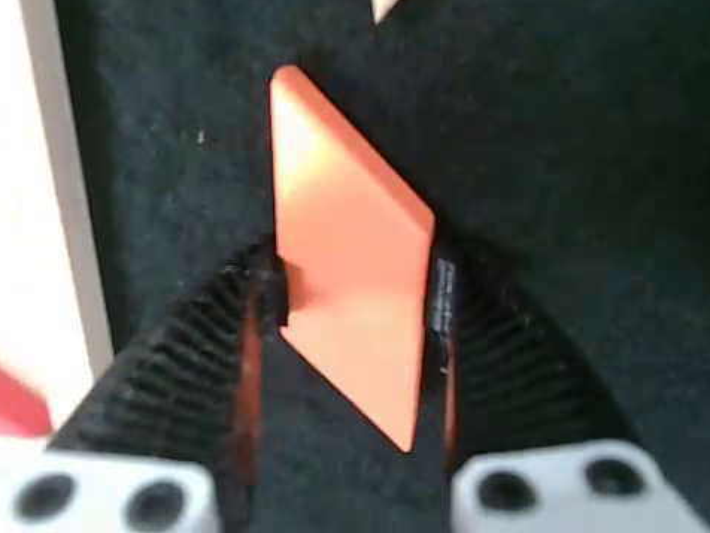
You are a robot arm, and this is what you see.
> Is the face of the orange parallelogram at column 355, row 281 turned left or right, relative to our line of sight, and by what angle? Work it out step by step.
Normal (right, down, forward): [-0.20, 0.62, -0.76]
Result: 15° left
